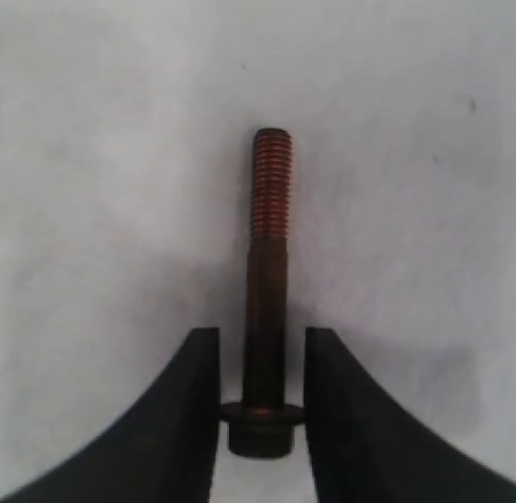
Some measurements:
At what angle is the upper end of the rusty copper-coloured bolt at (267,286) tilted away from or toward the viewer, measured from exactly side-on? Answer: Away from the viewer by 2°.
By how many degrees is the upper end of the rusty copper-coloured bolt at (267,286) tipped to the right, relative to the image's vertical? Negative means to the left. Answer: 2
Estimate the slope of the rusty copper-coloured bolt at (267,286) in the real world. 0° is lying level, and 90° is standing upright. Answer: 6°.
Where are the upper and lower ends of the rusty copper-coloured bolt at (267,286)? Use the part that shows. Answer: (272,128) and (262,457)
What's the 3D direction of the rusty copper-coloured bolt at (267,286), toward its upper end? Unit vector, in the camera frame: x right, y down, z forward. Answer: x=0.03, y=-0.99, z=0.11
